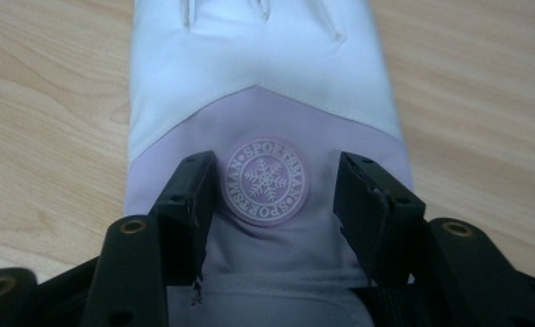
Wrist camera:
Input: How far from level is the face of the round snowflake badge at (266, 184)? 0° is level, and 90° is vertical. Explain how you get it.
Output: Normal (right, down, forward): (0.09, -0.21, -0.97)
Up: (0.07, -0.35, -0.94)
Result: 8 degrees
